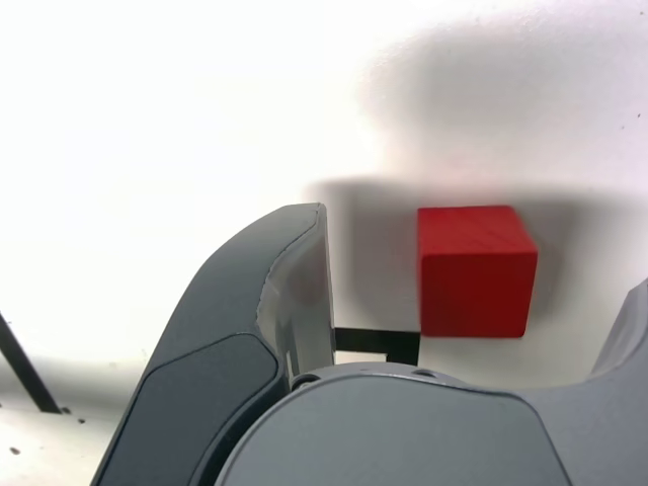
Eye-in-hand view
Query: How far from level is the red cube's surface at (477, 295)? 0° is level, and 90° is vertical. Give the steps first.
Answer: Normal (right, down, forward): (-0.12, 0.50, -0.86)
Up: (-0.15, 0.50, -0.86)
Result: 2°.
